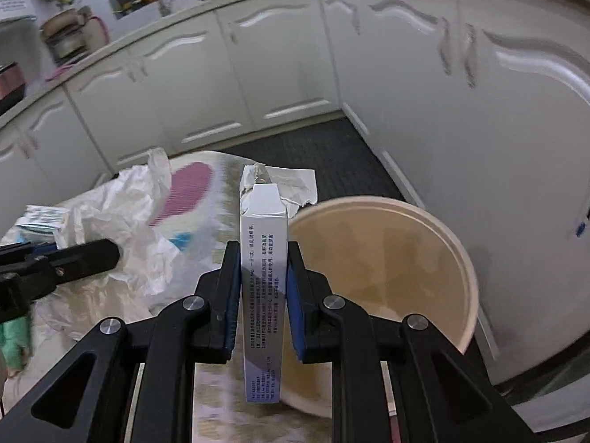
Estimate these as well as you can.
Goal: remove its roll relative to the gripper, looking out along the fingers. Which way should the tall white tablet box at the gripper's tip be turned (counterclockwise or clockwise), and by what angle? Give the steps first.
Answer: Ends: upper <266, 181>; lower <260, 403>
Axis, lower to upper (right, down, forward): x=0.03, y=-0.98, z=-0.21
Fingers: x=-0.13, y=-0.39, z=0.91
Result: turn it 1 degree counterclockwise
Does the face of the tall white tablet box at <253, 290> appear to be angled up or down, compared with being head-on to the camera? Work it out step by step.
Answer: Normal (right, down, forward): x=0.13, y=0.22, z=-0.97
Result: down
